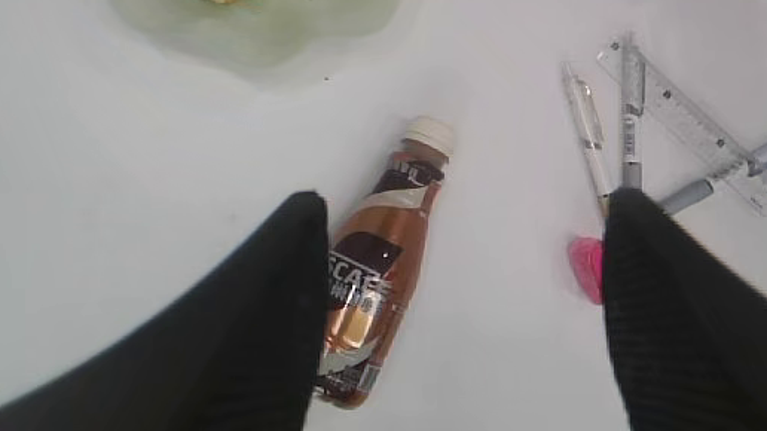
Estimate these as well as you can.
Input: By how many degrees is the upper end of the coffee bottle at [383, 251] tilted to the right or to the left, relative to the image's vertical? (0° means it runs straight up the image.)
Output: 19 degrees right
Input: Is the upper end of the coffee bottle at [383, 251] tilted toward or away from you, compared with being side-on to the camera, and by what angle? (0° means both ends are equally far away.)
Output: 10 degrees away
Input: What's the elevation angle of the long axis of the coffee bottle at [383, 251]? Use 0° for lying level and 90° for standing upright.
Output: 8 degrees
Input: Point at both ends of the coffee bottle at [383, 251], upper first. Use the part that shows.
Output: [428, 118] and [332, 403]
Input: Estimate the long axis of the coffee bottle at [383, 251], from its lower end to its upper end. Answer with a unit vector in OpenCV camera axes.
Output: (0.32, -0.93, 0.21)
